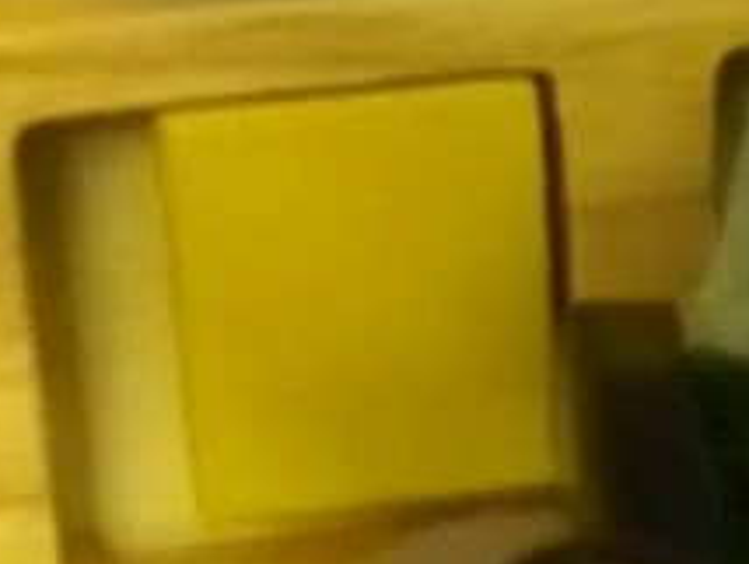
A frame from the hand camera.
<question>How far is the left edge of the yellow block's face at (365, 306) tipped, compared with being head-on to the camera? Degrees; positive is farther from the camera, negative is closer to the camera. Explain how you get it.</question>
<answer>Normal (right, down, forward): x=0.10, y=0.33, z=-0.94
Result: -6</answer>
